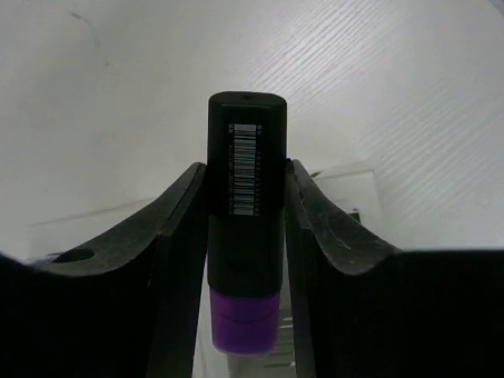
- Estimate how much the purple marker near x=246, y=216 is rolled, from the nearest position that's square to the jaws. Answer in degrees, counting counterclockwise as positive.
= 0
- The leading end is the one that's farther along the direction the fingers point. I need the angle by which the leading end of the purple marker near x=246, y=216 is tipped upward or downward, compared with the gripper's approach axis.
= 56° up.
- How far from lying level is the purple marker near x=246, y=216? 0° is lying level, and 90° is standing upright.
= 20°.
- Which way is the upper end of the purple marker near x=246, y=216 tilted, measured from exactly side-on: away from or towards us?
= Towards.
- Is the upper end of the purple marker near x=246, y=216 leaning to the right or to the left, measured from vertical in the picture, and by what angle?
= 1° left.
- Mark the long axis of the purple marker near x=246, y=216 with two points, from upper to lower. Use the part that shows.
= x=243, y=92 and x=249, y=355
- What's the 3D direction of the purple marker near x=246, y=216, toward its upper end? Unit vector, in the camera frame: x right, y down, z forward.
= x=-0.02, y=-0.90, z=-0.44
